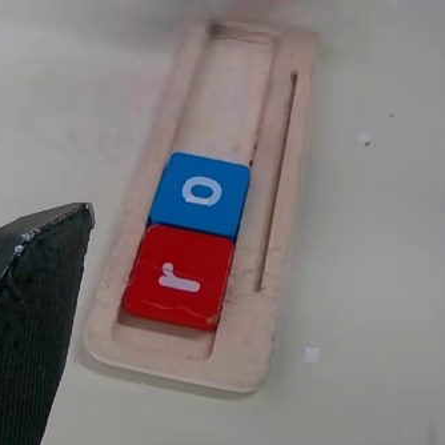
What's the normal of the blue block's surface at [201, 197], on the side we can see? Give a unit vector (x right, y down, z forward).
x=0.03, y=-0.48, z=-0.88
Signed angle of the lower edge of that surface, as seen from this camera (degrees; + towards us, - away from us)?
31
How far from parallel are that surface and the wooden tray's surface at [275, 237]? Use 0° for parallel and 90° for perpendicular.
1°
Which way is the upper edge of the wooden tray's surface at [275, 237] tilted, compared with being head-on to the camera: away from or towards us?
Away
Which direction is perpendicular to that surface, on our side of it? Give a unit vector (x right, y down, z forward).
x=0.03, y=-0.47, z=-0.88
